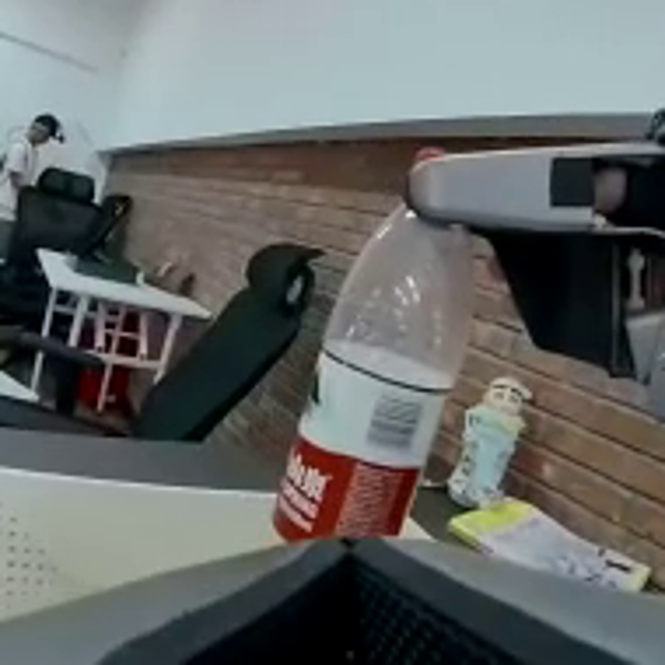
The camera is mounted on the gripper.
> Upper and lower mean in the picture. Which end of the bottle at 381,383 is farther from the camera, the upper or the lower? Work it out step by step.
Ends: upper 437,218; lower 321,551
Axis, lower to upper (right, down, forward): (0.30, -0.93, -0.20)
Result: Lower
